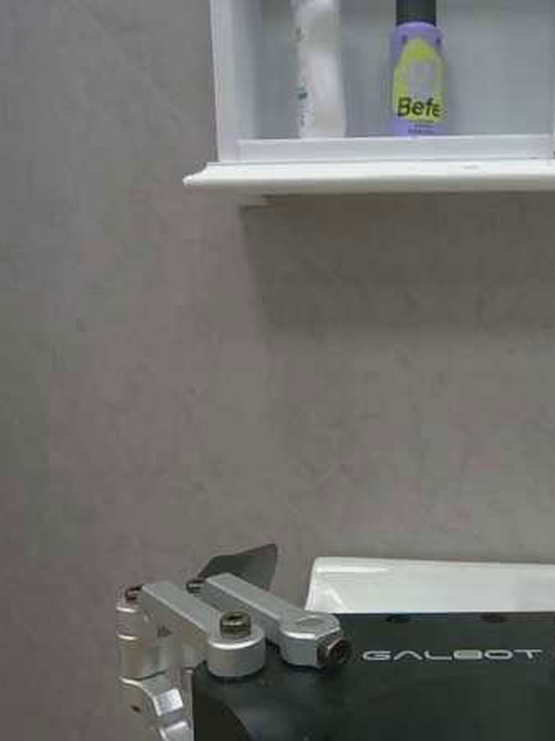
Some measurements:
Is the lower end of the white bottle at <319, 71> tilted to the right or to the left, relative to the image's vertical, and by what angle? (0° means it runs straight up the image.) 4 degrees to the right
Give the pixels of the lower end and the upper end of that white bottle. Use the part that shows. <324, 137> and <314, 0>
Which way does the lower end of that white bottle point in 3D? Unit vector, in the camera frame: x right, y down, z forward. [0.08, 1.00, 0.01]
